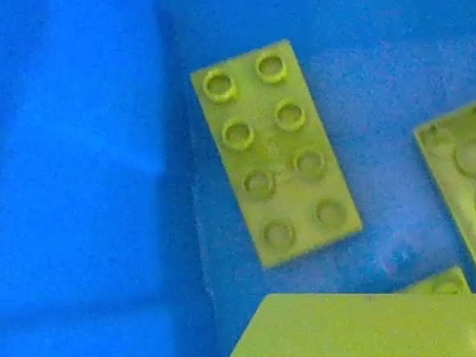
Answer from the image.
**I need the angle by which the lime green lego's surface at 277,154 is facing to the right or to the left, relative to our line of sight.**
Left by 13°

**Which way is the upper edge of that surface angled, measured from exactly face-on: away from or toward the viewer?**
Away

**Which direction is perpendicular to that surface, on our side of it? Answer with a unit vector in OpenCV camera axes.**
(-0.29, -0.11, -0.95)

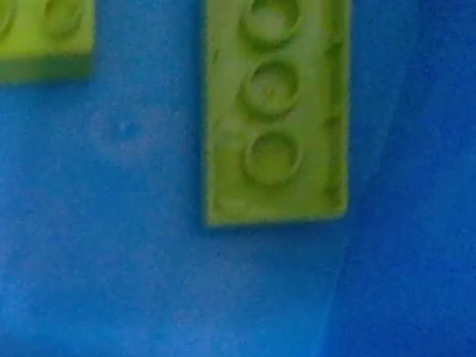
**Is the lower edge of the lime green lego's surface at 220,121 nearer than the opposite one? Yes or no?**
Yes

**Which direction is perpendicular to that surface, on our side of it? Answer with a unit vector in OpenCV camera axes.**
(0.21, -0.20, -0.96)

